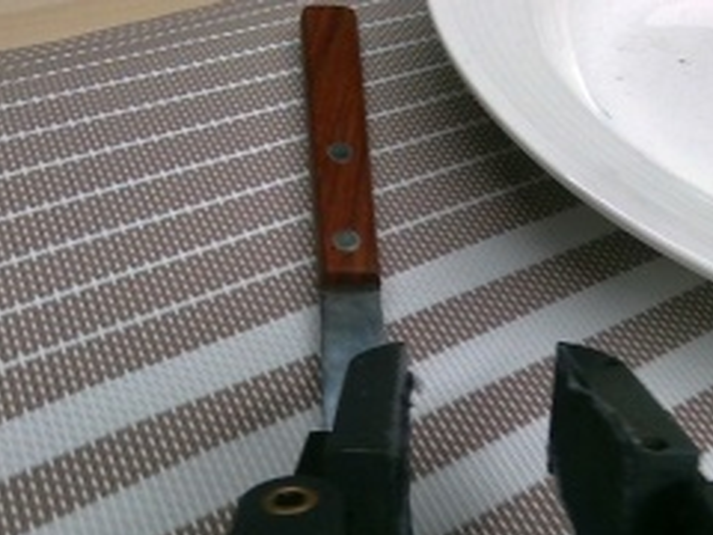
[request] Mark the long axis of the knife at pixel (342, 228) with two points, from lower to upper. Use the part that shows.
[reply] (349, 425) and (334, 7)
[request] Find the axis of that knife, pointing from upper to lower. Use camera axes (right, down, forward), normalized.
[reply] [0.03, 0.83, -0.56]
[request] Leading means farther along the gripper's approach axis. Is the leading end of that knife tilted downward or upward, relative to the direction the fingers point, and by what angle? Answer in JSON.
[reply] {"direction": "up", "degrees": 46}
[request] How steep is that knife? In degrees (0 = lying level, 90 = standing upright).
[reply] 4 deg
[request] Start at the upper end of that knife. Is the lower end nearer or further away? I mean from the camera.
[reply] Nearer
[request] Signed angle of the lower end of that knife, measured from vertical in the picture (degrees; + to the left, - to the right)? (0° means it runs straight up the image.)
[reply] -2
